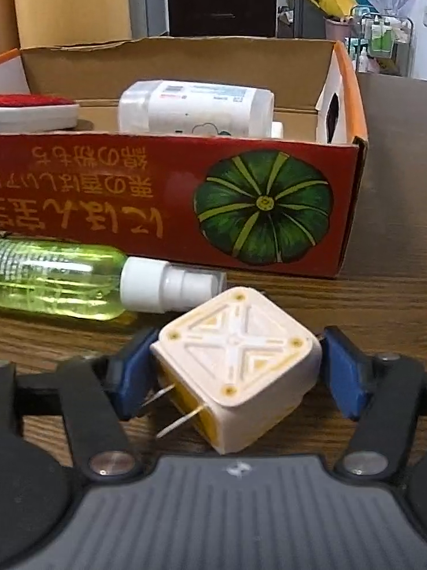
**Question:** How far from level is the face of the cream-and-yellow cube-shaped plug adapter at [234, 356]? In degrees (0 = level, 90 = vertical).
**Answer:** 1°

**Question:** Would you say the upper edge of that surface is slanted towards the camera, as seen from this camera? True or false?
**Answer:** false

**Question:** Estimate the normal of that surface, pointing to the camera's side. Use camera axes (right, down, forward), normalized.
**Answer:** x=-0.03, y=-0.74, z=-0.67

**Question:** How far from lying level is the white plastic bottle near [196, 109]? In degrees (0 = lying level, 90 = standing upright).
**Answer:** 3°

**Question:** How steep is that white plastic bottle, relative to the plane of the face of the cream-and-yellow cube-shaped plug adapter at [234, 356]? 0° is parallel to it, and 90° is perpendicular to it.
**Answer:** 2°

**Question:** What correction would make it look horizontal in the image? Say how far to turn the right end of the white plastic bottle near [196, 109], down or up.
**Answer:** turn it 5° up

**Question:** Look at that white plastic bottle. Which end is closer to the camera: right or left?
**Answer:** right

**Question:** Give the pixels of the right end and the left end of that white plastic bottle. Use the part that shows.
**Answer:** [274, 117] and [118, 104]

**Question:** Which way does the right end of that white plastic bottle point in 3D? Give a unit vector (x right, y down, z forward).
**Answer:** x=0.98, y=0.15, z=-0.15

